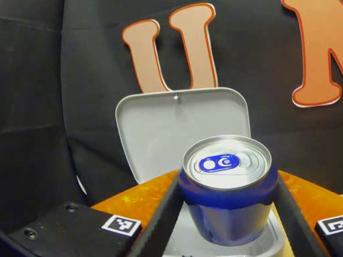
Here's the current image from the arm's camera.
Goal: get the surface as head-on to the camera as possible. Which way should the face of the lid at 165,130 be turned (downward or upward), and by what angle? turn it 23° up
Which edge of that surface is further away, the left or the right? left
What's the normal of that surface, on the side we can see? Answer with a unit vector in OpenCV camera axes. (-0.13, 0.37, -0.92)
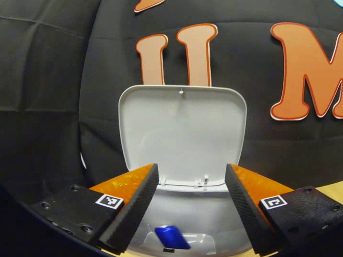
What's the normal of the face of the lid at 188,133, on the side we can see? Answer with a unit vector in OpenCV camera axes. (-0.14, 0.39, -0.91)
